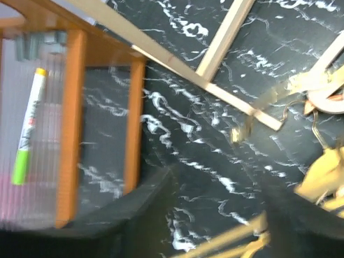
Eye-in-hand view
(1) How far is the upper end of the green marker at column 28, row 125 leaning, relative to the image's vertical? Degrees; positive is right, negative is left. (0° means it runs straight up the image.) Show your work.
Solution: Ends: upper column 40, row 68; lower column 16, row 184
Result: 12
